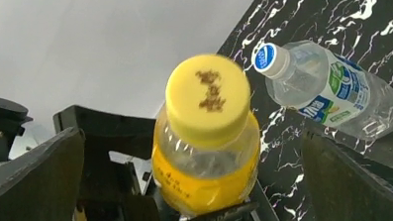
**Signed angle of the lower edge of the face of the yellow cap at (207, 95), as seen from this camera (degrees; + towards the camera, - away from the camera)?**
16

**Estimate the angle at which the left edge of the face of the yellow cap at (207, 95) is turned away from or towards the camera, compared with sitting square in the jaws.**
6 degrees away

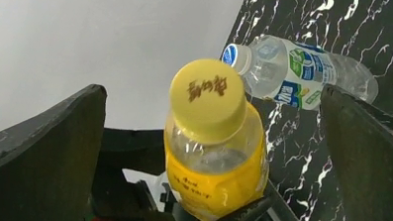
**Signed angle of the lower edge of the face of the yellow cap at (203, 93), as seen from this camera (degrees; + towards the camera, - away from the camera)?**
15

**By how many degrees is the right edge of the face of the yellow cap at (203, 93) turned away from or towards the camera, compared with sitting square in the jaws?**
0 degrees

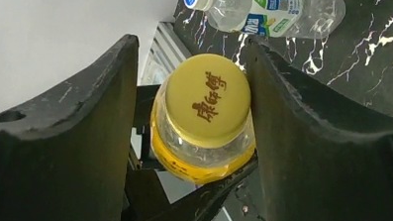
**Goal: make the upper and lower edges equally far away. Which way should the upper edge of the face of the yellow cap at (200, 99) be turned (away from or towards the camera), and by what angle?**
Turn it 2 degrees away from the camera

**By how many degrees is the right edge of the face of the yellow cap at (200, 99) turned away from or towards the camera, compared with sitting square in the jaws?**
1 degree towards

